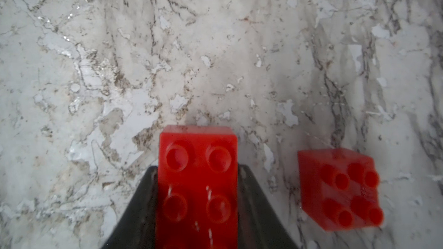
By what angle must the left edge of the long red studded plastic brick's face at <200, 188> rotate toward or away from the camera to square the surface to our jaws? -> 0 degrees
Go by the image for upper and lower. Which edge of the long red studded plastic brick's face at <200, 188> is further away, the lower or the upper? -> Lower
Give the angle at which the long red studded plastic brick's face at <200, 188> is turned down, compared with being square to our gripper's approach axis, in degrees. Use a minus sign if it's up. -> -35
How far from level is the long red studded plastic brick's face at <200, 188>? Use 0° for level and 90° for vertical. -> 6 degrees
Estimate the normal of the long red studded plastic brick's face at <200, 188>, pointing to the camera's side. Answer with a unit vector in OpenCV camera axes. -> x=0.12, y=0.12, z=-0.99
